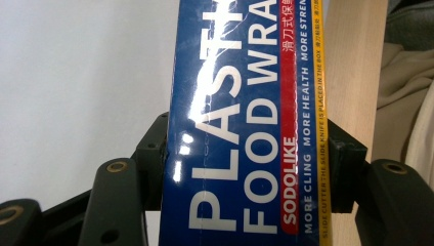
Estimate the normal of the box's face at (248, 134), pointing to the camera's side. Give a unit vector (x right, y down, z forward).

[-0.03, -0.21, -0.98]

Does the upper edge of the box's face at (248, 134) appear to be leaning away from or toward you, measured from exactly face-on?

Away from me.

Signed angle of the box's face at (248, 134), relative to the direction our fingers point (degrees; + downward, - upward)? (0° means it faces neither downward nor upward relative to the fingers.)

-30

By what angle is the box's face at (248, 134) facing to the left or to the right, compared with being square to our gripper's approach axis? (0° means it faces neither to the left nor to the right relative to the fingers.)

2 degrees to the left.

